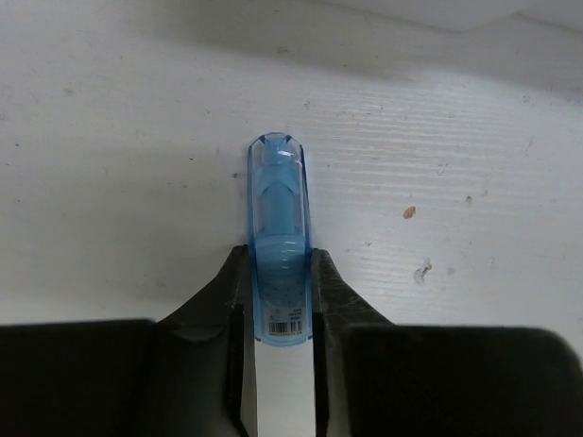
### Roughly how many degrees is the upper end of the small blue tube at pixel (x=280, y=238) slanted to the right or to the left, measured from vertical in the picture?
3° left.

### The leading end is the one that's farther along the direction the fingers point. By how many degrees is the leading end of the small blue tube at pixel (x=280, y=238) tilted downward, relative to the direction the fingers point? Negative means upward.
-42

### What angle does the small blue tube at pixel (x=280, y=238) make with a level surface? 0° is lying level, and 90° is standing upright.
14°.

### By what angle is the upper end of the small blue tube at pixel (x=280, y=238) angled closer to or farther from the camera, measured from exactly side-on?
7° closer.

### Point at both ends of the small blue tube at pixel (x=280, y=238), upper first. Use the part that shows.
(x=274, y=132) and (x=285, y=346)

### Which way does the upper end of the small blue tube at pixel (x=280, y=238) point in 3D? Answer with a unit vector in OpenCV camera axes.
x=-0.05, y=-1.00, z=-0.05

